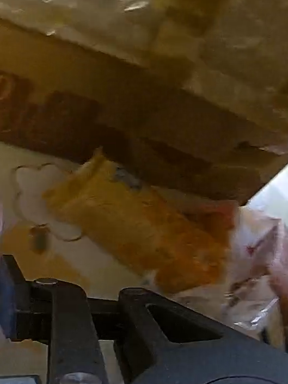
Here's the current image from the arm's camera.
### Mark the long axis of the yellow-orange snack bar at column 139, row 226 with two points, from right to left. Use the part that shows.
column 216, row 284 and column 59, row 169

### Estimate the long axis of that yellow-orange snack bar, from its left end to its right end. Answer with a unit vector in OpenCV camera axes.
(0.81, 0.57, 0.15)

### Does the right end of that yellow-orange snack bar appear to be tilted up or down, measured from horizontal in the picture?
down

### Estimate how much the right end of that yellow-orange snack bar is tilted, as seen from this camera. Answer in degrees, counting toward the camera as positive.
-12

